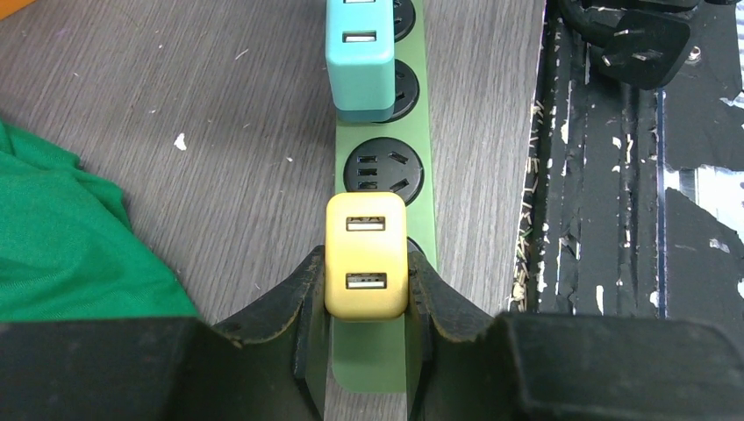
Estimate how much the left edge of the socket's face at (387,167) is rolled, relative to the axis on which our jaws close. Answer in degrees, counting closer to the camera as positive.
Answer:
0
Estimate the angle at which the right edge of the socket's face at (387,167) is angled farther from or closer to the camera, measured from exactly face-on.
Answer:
2° farther
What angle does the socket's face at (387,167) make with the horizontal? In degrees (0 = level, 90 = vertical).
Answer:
3°
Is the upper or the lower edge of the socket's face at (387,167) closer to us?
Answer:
lower
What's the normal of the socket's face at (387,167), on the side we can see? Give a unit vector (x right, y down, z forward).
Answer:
x=0.00, y=-0.24, z=-0.97
